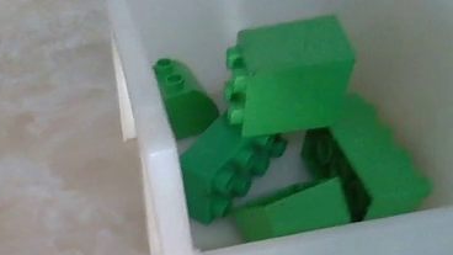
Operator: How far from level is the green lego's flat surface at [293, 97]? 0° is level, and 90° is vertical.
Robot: 89 degrees
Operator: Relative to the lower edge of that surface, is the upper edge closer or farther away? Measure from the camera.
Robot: closer
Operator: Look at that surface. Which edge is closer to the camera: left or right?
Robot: left
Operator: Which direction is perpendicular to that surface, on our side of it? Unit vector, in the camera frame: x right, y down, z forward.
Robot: [0.14, 0.59, -0.79]
